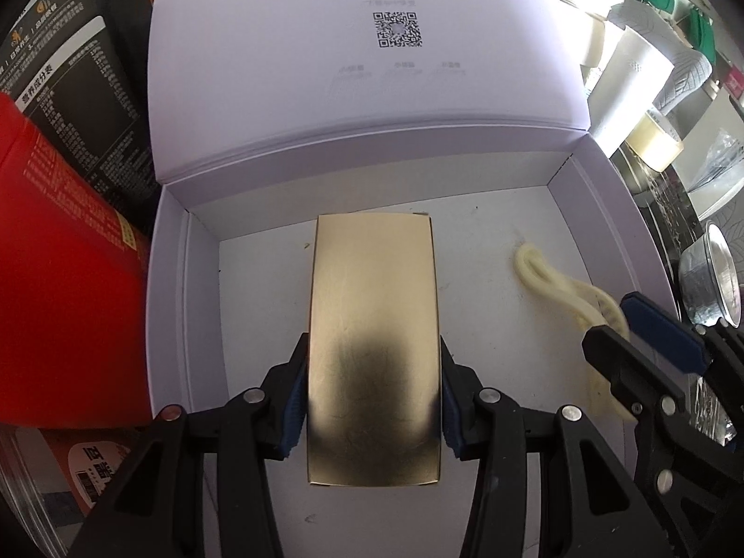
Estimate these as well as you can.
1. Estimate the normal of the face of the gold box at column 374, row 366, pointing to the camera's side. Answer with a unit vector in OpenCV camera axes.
[0.01, -0.31, -0.95]
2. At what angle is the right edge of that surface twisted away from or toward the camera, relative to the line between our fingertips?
Toward the camera by 1°.
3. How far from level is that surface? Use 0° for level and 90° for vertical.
1°.
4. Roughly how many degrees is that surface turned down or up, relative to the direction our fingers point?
Up by 36°.
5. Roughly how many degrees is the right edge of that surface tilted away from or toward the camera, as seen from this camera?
Away from the camera by 1°.
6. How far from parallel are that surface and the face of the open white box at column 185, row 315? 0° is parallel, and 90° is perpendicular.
88°.
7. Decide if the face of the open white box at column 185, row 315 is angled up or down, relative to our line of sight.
Up.
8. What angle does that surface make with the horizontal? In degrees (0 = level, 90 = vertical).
88°.
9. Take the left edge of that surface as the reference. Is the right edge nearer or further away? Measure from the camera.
Further away.
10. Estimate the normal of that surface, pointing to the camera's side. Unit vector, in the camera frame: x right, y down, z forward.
[0.98, -0.20, 0.04]
